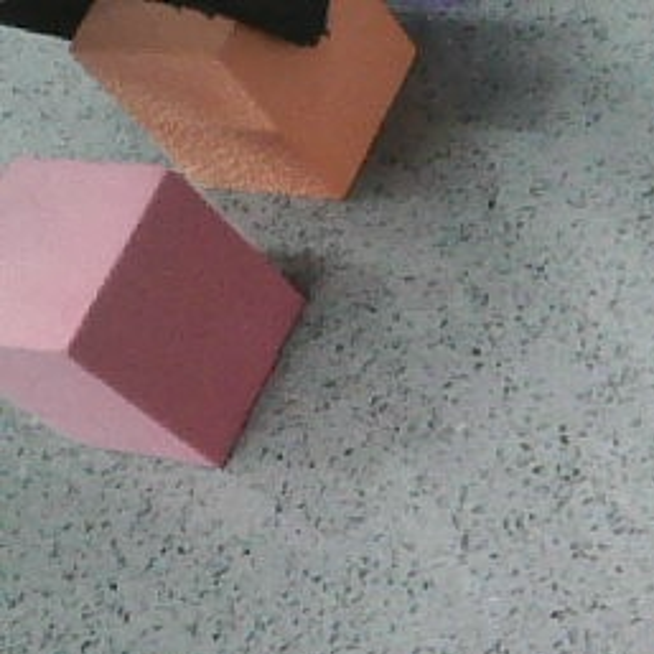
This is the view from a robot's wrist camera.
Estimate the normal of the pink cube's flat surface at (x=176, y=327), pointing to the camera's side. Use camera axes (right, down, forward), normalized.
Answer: x=0.73, y=0.07, z=-0.68
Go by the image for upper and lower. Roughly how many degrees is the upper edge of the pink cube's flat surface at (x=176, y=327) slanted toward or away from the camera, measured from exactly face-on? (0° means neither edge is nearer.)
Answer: 5 deg toward
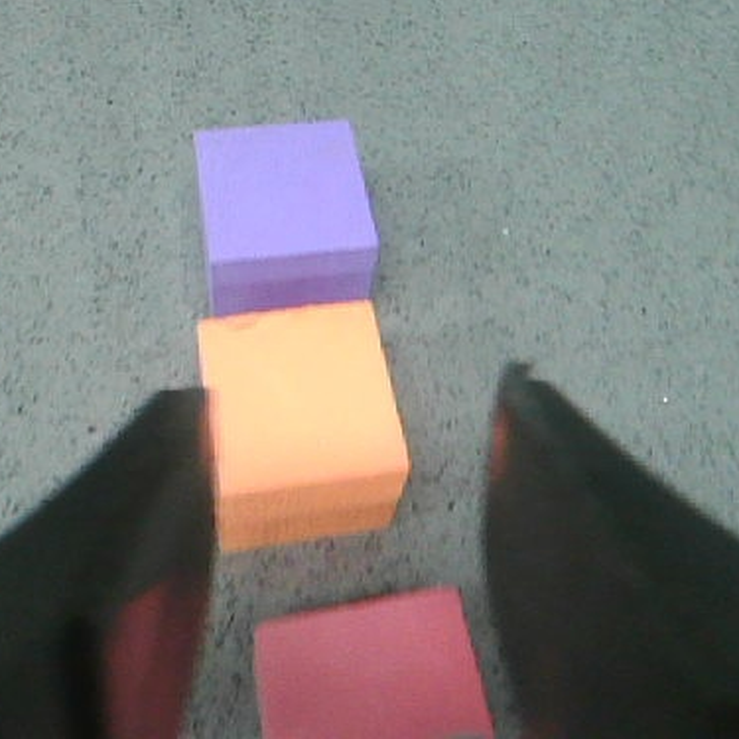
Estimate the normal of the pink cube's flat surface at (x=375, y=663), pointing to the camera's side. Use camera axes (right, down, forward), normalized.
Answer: x=0.10, y=-0.45, z=-0.89
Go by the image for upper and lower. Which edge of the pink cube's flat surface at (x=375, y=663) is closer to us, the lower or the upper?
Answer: Lower
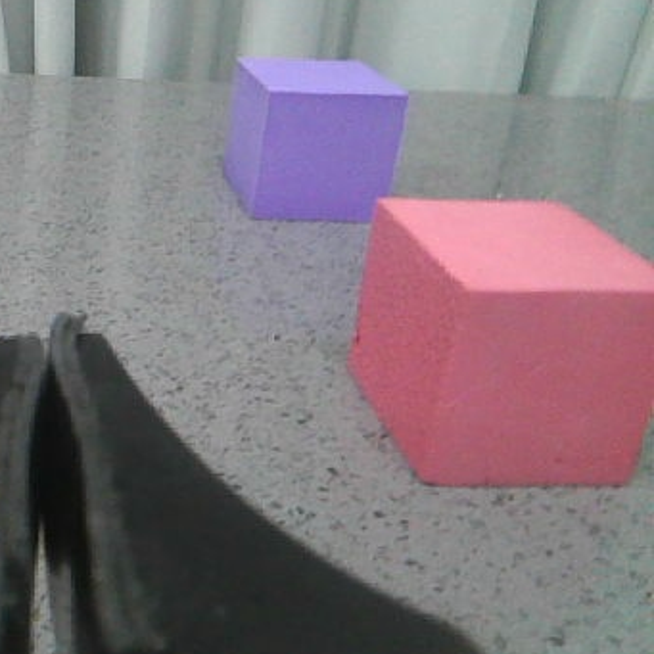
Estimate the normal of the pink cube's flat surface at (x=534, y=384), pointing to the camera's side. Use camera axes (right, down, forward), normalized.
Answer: x=0.30, y=0.48, z=-0.82
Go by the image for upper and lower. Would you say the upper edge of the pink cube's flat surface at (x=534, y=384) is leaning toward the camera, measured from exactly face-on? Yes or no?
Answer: Yes
